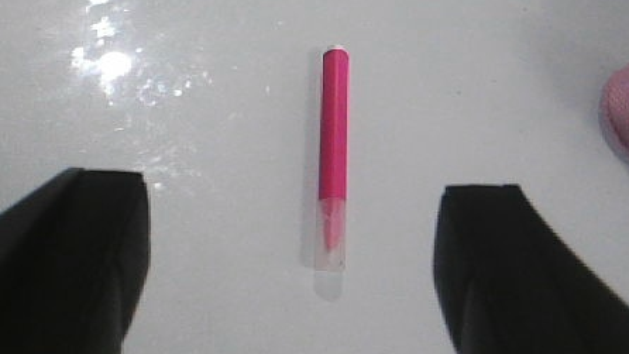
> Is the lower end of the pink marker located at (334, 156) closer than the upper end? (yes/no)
Yes
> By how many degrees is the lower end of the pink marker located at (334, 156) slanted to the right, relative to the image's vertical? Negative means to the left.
-1
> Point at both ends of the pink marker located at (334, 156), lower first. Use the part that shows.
(331, 270) and (336, 47)
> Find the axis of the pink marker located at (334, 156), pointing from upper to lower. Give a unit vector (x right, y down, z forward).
[-0.03, 0.94, -0.33]
